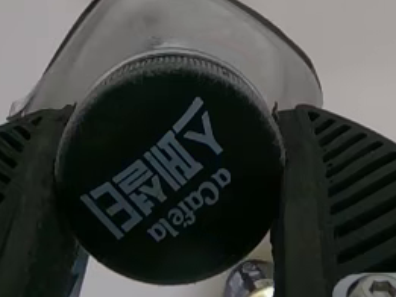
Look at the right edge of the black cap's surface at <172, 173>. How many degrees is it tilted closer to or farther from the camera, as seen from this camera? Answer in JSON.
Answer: {"direction": "closer", "degrees": 4}
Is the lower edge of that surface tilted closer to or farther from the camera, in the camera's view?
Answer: farther
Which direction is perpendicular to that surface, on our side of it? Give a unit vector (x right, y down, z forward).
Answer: [-0.02, 0.31, -0.95]
